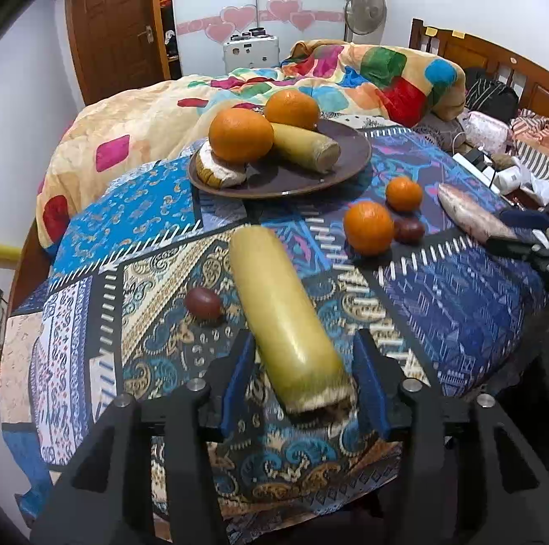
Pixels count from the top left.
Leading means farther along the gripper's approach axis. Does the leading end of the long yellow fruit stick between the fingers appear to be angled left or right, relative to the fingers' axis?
left
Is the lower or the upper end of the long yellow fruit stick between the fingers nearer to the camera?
lower
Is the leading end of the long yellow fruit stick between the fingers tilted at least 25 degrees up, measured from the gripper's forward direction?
yes
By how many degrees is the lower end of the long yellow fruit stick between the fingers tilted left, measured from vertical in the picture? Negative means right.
-23
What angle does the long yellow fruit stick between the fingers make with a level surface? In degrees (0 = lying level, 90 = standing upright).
1 degree
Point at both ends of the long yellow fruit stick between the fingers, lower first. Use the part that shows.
(x=324, y=415) and (x=245, y=225)
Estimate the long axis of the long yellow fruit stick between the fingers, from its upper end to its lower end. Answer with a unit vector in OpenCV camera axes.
[0.32, 0.74, -0.59]
